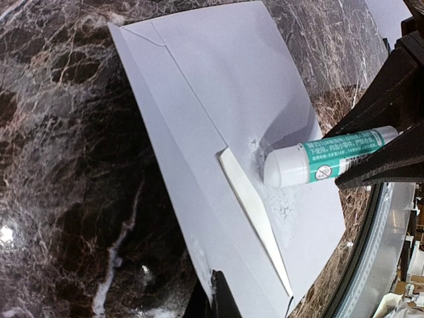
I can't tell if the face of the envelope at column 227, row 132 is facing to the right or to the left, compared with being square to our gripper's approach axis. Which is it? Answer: Right
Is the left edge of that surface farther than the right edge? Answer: No
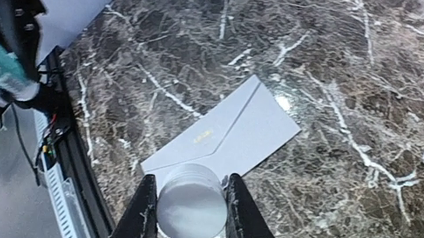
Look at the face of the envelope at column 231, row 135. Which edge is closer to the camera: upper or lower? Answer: Lower
